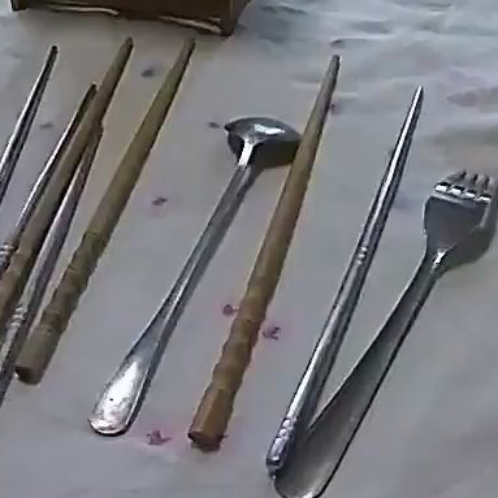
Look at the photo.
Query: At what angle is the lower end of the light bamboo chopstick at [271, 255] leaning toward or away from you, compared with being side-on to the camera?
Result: 48° toward.
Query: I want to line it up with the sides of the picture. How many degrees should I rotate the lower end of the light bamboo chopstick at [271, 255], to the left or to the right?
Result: Turn it 19° right.
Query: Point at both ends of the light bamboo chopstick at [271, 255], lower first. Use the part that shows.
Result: [199, 448] and [336, 57]
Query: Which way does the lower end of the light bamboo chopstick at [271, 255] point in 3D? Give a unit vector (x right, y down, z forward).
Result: [-0.25, 0.68, -0.69]
